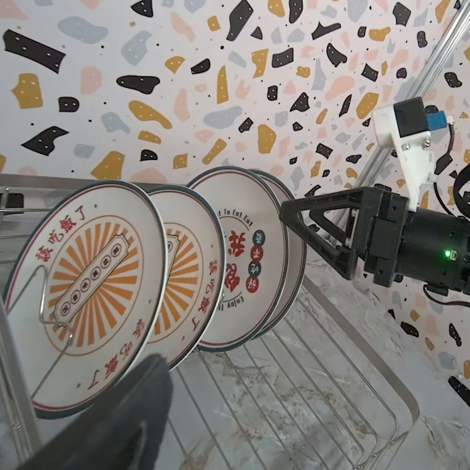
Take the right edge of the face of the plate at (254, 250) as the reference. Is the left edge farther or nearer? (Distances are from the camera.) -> farther
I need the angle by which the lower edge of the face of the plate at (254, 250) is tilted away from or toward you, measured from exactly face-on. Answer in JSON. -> {"direction": "toward", "degrees": 4}
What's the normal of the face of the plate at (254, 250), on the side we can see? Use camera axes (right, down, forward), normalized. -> (-0.57, -0.09, -0.81)
